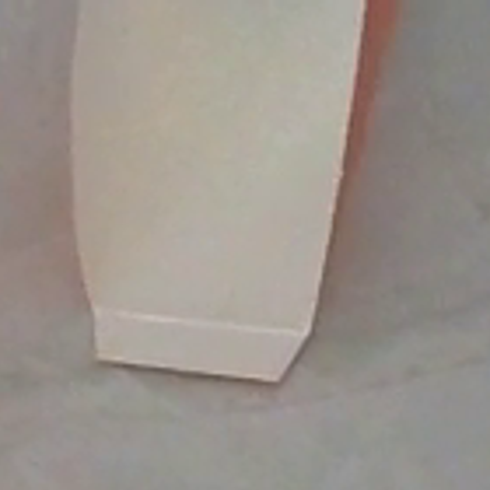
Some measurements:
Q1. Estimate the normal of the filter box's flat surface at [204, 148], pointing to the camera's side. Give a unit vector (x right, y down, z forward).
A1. (-0.17, 0.44, -0.88)

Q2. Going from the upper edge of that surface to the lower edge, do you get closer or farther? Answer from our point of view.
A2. farther

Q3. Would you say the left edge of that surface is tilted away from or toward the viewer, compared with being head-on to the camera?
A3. away from the viewer

